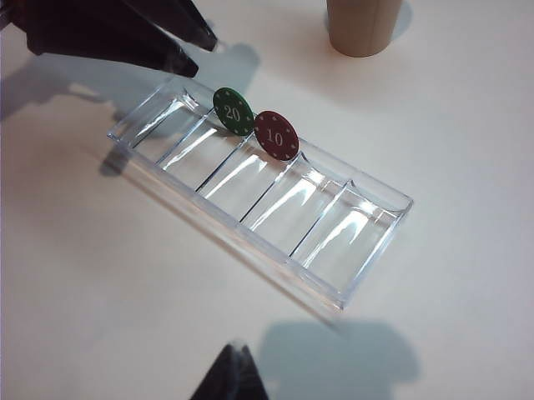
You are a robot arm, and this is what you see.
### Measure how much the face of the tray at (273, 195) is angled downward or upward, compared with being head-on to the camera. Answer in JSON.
{"direction": "up", "degrees": 29}

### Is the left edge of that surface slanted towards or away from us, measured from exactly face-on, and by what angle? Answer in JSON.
{"direction": "away", "degrees": 7}

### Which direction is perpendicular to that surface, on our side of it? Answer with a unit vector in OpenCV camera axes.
[-0.13, -0.48, -0.87]

